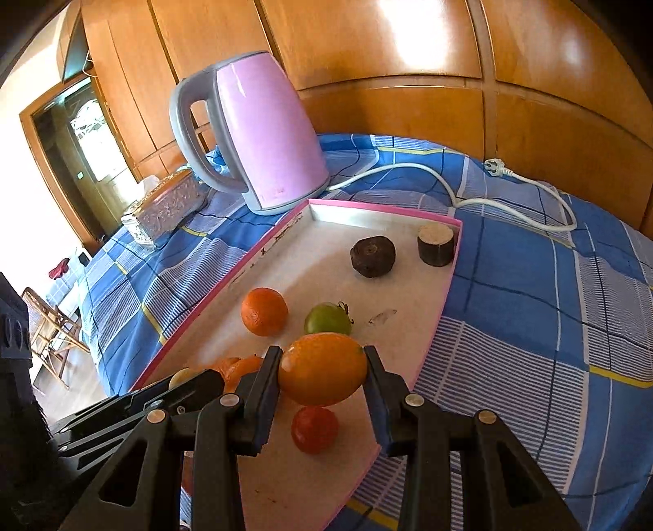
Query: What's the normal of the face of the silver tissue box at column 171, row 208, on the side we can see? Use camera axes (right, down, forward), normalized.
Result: x=0.86, y=0.12, z=-0.49
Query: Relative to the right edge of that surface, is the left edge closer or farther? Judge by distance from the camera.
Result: Closer
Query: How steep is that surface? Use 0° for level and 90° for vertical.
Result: 83 deg
